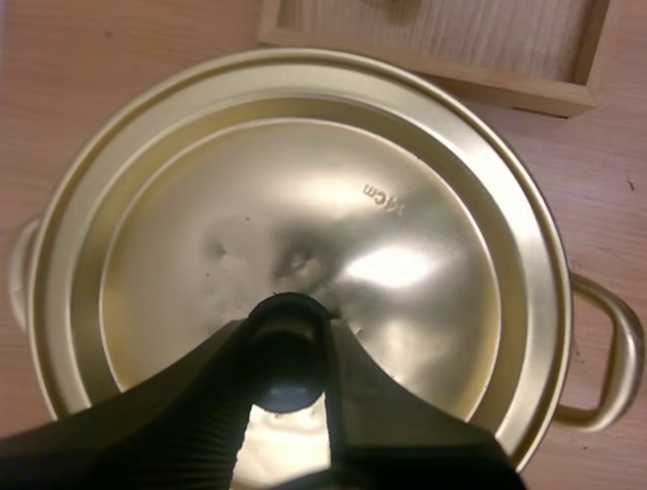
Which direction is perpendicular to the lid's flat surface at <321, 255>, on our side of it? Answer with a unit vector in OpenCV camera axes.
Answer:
x=-0.04, y=0.12, z=-0.99
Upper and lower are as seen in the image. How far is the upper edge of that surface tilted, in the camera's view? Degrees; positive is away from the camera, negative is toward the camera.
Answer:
-9
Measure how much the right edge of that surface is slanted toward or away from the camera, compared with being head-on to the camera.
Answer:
toward by 2°
